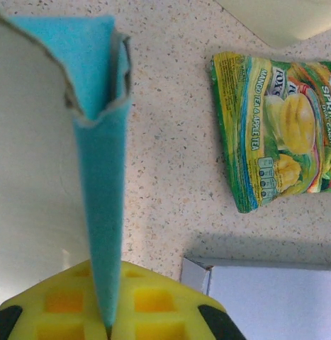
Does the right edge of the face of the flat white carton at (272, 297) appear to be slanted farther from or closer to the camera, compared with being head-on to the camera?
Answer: Farther.
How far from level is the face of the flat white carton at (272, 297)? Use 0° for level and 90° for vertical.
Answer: 1 degree.
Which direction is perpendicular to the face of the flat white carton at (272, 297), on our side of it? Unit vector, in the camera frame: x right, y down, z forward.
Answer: x=0.50, y=0.01, z=-0.87
